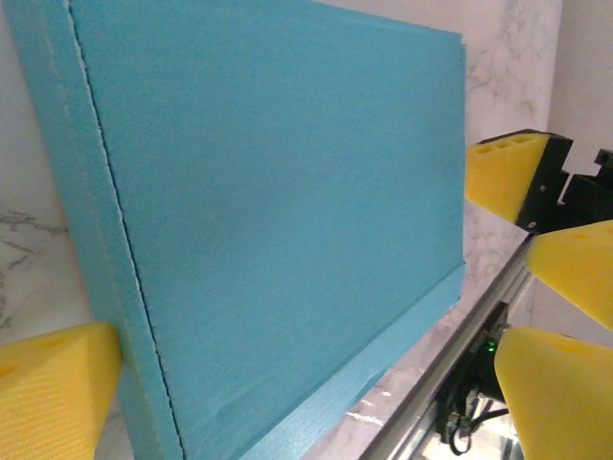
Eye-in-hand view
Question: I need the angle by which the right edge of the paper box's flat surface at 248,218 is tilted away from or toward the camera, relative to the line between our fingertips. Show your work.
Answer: Normal (right, down, forward): x=0.72, y=0.11, z=-0.69
Line between the fingertips: x=1.00, y=0.01, z=-0.01
Result: 47° away from the camera

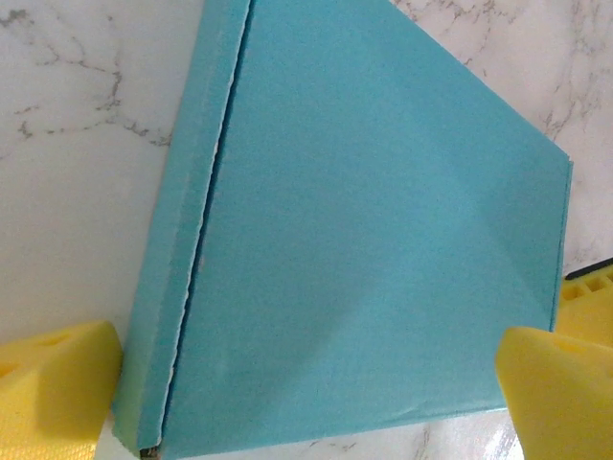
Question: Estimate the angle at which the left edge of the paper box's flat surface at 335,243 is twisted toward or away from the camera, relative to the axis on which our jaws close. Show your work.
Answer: Normal (right, down, forward): x=0.56, y=0.00, z=-0.83
Line between the fingertips: x=1.00, y=0.01, z=-0.01
Result: 35° toward the camera

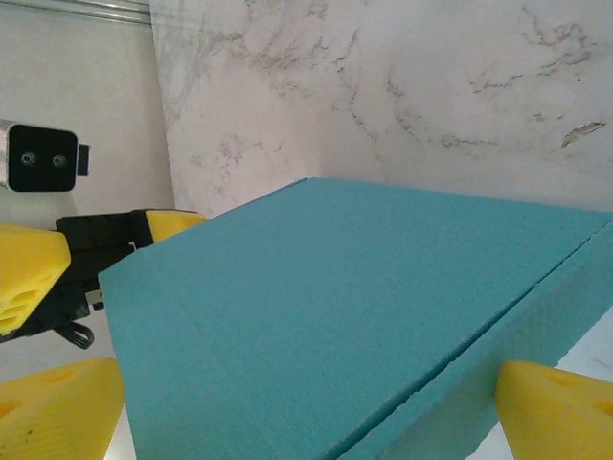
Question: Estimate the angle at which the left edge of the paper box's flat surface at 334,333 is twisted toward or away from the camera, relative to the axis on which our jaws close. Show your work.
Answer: Normal (right, down, forward): x=-0.26, y=-0.89, z=-0.37
Line between the fingertips: x=1.00, y=0.00, z=-0.01
Result: 15° away from the camera

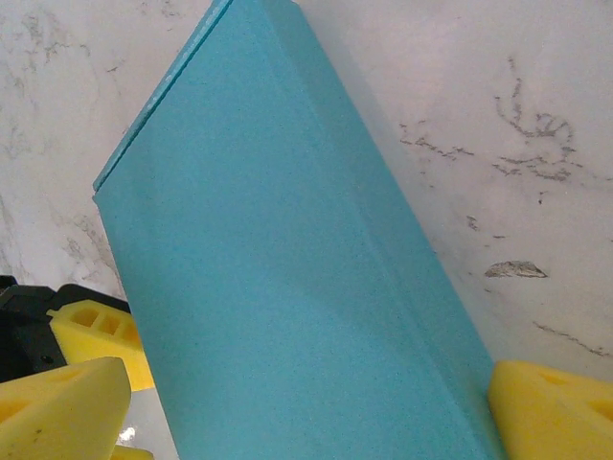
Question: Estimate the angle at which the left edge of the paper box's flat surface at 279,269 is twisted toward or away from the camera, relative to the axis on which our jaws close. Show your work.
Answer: Normal (right, down, forward): x=-0.61, y=0.04, z=-0.79
Line between the fingertips: x=1.00, y=0.00, z=-0.01
Result: 37° away from the camera

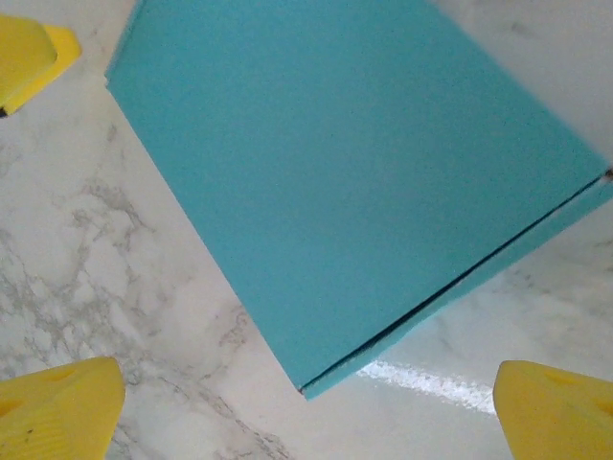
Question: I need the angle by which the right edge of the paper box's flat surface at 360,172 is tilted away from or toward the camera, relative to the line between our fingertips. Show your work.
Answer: Normal (right, down, forward): x=-0.49, y=0.06, z=-0.87
Line between the fingertips: x=1.00, y=0.00, z=-0.01
Result: 29° toward the camera

